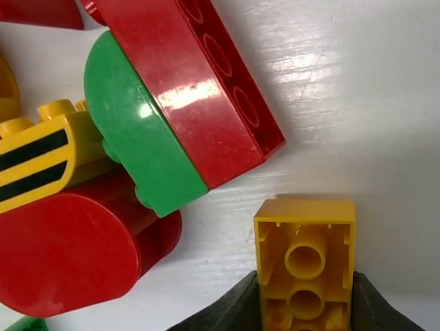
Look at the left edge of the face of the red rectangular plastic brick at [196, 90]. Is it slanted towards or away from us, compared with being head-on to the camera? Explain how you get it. Normal (right, down, forward): [-0.30, 0.18, -0.94]
Result: away from us
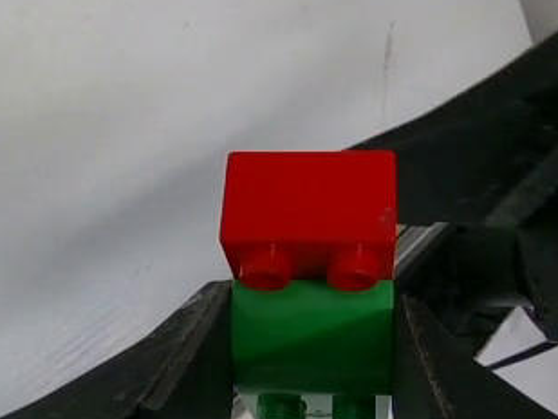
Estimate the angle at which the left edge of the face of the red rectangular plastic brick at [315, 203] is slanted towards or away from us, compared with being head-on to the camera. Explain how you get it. Normal (right, down, forward): [-0.10, -0.47, -0.88]
Result: away from us by 3 deg
